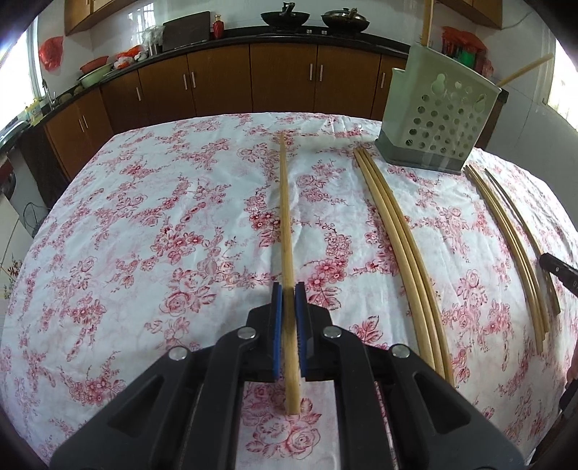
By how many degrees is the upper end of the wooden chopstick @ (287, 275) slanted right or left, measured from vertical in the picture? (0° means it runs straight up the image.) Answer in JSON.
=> {"direction": "left", "degrees": 2}
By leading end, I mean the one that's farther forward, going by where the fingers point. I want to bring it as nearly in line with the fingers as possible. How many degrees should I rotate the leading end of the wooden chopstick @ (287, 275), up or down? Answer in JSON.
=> {"turn": "down", "degrees": 36}
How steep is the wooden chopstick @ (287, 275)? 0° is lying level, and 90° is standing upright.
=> 1 degree
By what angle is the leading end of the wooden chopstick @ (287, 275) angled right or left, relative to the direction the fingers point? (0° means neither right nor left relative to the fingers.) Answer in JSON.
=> {"direction": "left", "degrees": 2}
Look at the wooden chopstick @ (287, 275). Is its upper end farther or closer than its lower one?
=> farther
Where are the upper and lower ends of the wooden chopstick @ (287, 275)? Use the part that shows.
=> (282, 132) and (293, 415)
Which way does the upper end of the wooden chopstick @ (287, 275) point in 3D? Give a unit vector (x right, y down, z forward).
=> [-0.04, -0.78, 0.63]
